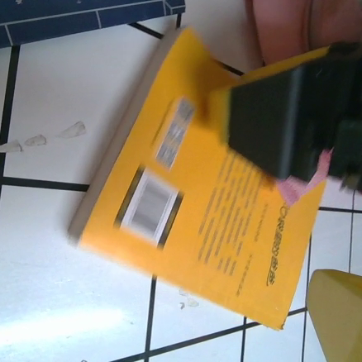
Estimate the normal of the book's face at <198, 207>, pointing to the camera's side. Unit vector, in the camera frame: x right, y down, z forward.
x=0.67, y=0.05, z=-0.74

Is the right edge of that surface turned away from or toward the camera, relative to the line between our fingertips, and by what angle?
35 deg away

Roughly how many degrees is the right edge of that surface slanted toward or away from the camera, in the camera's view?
45 deg away

